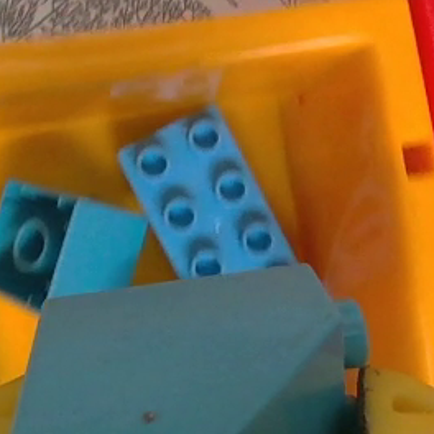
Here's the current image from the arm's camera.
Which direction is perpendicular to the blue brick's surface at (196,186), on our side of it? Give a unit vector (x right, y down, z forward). x=0.12, y=0.05, z=-0.99
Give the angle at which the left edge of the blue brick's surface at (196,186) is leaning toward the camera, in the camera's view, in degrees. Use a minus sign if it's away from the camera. 5
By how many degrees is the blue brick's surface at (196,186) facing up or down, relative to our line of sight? 0°.
